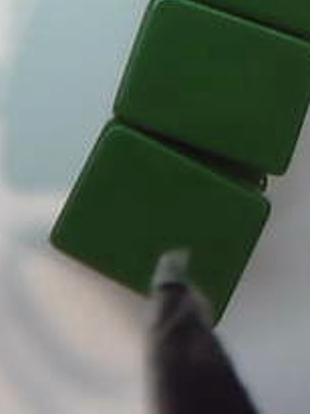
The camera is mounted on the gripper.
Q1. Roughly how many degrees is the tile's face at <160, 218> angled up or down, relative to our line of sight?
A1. down by 10°

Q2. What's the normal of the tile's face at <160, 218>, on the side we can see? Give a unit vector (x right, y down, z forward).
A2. x=0.02, y=0.17, z=-0.99

